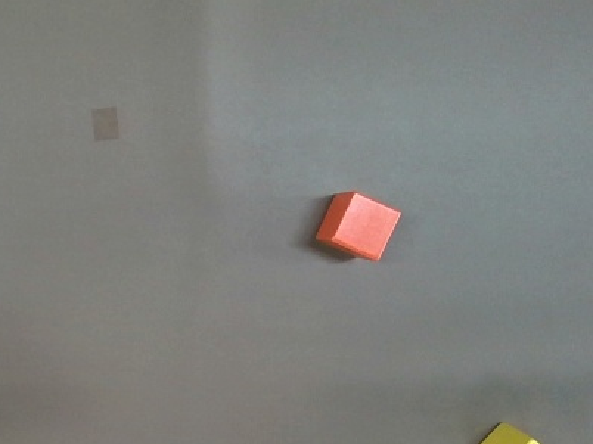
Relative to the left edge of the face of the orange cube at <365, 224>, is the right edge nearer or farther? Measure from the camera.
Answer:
Farther.
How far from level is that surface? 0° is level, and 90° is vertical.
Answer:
2°.
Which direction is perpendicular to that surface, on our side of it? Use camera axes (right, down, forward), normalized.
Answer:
x=0.25, y=0.04, z=-0.97
